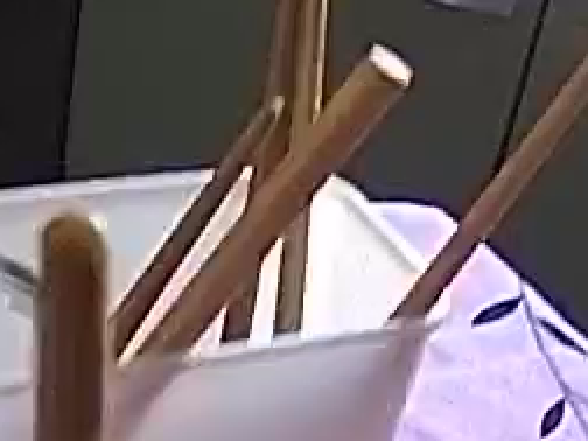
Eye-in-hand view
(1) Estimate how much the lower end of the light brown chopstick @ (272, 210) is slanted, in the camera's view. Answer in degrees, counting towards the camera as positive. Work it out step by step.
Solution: Ends: lower (150, 366); upper (395, 55)
Axis, upper to lower (right, down, forward): x=-0.58, y=0.73, z=0.36
Result: -22
